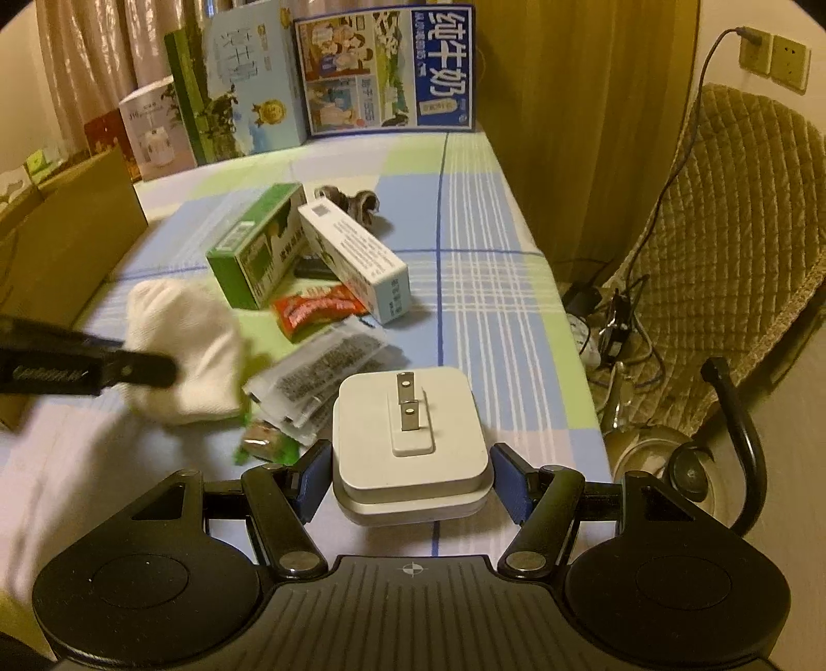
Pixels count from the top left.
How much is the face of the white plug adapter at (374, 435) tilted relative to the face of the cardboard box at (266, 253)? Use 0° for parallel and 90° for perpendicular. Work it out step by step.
Normal (right, down, forward): (-0.01, -0.78, -0.62)
Other normal: (0.95, 0.09, -0.28)
Result: 84°.
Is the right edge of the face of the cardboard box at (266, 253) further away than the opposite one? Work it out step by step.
Normal (right, down, forward): (0.95, 0.09, -0.28)
Result: Yes.
